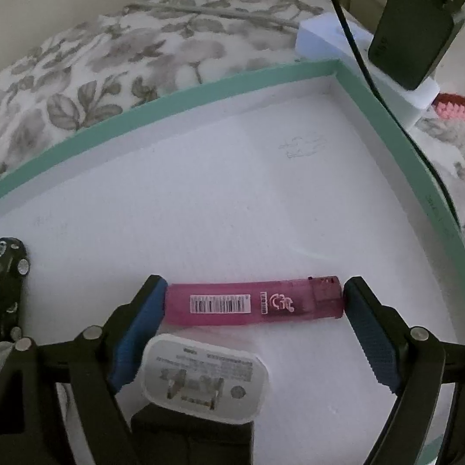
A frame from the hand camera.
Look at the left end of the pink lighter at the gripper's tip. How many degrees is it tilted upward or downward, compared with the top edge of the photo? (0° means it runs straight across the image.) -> downward by 4°
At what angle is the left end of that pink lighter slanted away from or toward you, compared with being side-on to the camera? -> away from me by 1°
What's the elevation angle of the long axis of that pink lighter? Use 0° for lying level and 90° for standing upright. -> 2°
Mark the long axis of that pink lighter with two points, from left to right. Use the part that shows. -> <164, 305> and <342, 293>
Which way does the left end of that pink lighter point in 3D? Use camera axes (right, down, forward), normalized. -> x=-0.99, y=0.07, z=0.08
